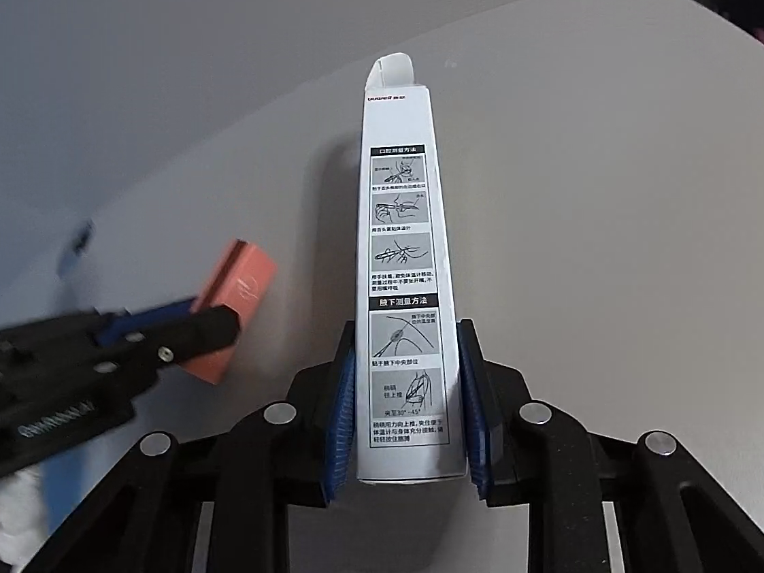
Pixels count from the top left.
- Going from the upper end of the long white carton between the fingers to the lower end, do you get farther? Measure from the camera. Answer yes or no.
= no
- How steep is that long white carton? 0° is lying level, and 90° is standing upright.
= 3°
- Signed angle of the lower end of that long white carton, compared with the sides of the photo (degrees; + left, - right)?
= -2
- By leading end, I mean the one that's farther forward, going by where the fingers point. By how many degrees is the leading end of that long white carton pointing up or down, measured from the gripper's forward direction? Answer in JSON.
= {"direction": "up", "degrees": 41}
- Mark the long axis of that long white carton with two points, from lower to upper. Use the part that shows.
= (411, 482) and (395, 53)
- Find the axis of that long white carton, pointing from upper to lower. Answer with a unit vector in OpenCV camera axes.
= x=0.01, y=0.89, z=-0.46
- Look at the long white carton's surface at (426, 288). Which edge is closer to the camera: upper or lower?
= the lower edge
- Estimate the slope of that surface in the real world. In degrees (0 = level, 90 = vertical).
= 13°
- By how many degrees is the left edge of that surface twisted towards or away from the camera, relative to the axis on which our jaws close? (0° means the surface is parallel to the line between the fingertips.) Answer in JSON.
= {"direction": "away", "degrees": 4}
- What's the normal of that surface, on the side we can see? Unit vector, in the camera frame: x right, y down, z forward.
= x=-0.13, y=-0.45, z=-0.88
